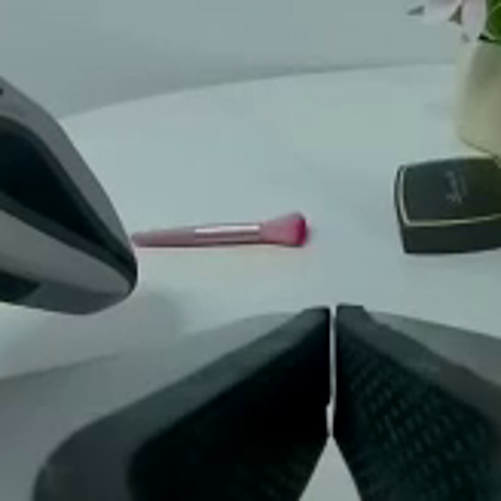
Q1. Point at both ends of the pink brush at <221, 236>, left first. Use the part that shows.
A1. <132, 241> and <307, 230>

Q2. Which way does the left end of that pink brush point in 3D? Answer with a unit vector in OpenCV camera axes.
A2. (-0.91, 0.05, 0.40)

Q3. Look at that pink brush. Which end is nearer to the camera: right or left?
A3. The right end

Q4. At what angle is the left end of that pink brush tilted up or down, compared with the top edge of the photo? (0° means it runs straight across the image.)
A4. 4 degrees down

